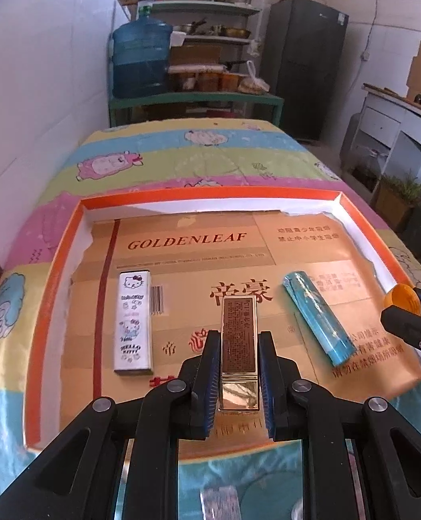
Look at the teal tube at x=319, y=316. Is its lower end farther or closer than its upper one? closer
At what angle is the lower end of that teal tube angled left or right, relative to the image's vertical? right by 33°
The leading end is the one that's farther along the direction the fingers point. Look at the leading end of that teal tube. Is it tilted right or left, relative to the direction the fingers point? left
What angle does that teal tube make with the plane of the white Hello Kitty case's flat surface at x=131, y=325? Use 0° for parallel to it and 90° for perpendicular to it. 0°
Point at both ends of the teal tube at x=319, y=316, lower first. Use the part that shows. x=347, y=361 and x=289, y=272
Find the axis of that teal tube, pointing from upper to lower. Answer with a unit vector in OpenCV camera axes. (0.35, 0.71, -0.61)
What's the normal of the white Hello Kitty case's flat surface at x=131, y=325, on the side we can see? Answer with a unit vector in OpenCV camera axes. (0.03, -0.66, -0.75)
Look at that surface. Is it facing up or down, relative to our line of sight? up
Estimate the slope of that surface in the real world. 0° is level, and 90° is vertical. 3°
